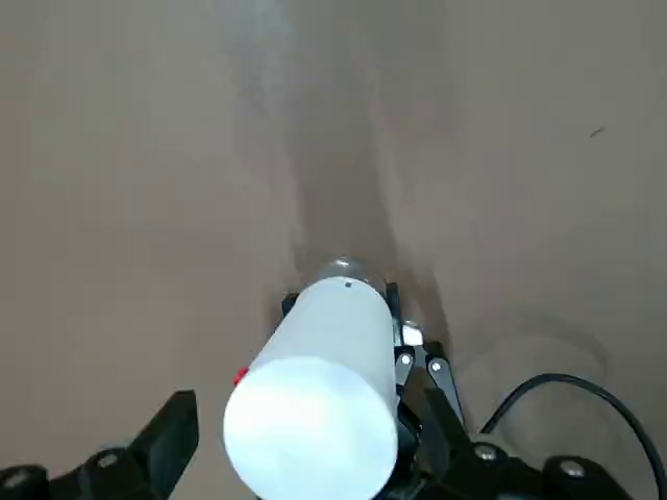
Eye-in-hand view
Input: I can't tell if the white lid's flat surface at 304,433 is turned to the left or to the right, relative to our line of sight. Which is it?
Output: to the left
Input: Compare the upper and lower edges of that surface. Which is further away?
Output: the lower edge
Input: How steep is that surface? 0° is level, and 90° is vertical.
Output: 4°
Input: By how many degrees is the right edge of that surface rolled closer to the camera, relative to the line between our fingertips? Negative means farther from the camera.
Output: 4
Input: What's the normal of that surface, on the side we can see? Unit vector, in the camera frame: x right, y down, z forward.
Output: x=-0.08, y=0.11, z=-0.99
